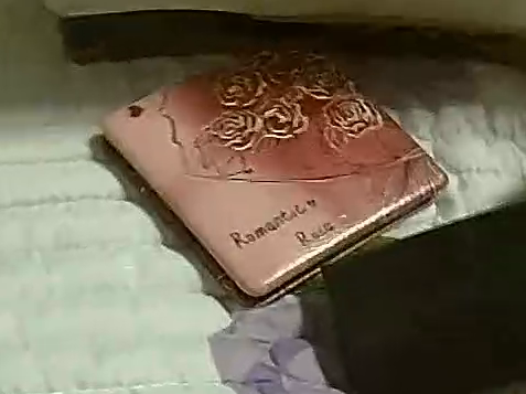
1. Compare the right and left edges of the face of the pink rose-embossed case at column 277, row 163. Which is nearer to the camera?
Left
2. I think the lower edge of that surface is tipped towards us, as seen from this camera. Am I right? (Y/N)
Y
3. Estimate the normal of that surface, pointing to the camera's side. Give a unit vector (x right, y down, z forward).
[0.15, -0.60, -0.78]
